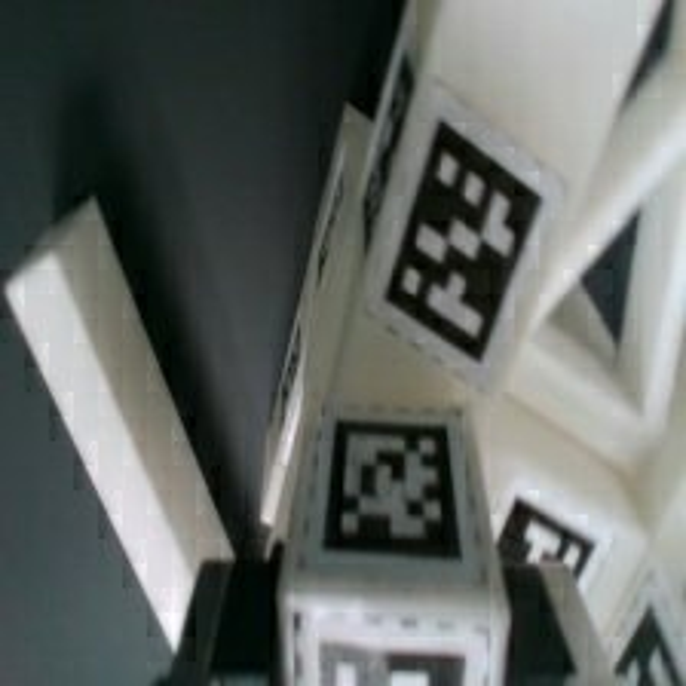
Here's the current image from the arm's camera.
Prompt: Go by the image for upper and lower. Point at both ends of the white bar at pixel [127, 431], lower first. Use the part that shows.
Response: [202, 610] and [46, 238]

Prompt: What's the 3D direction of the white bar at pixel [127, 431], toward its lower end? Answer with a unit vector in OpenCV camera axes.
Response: (0.38, 0.82, 0.43)

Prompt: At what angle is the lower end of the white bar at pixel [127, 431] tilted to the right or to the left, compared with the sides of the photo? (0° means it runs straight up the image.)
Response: To the right by 23°

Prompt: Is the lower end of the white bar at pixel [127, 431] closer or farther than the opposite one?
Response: Farther

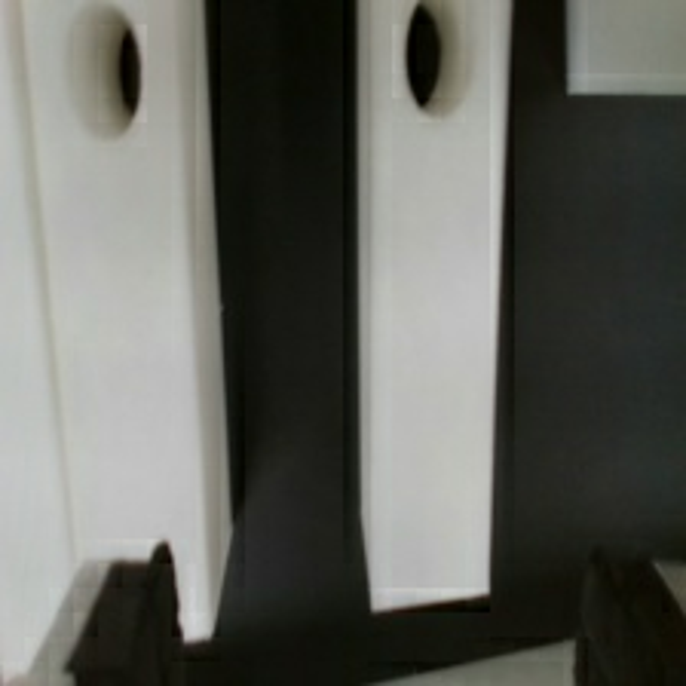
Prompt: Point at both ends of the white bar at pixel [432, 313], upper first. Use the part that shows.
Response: [443, 0] and [423, 618]

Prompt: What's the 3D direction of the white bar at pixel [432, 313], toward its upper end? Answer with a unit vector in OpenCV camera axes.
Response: (0.01, -0.97, -0.23)

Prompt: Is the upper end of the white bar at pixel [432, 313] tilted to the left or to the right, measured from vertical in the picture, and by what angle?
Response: To the right by 2°

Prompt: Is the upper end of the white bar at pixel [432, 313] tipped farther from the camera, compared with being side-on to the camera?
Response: No

